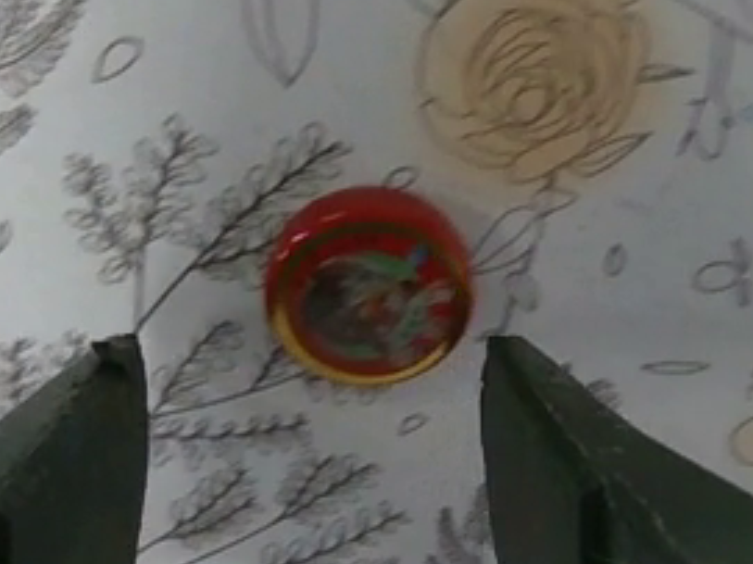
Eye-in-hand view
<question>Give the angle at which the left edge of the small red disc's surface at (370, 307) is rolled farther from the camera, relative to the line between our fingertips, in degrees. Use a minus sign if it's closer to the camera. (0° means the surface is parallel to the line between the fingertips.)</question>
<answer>0</answer>
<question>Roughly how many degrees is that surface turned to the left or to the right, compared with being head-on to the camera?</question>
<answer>To the right by 3°</answer>
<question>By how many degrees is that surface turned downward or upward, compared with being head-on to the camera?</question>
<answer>Downward by 31°</answer>
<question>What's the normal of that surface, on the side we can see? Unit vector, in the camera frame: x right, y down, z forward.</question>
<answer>[0.05, 0.50, -0.87]</answer>
